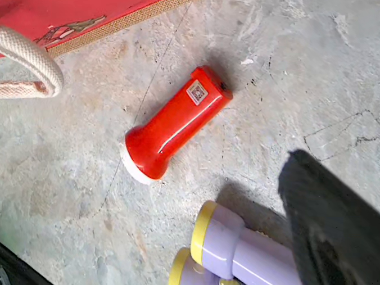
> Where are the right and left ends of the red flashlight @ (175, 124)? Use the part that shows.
(221, 79) and (128, 171)
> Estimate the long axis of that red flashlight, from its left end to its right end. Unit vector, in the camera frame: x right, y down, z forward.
(0.70, -0.60, -0.38)
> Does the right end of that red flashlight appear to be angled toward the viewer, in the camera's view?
Yes
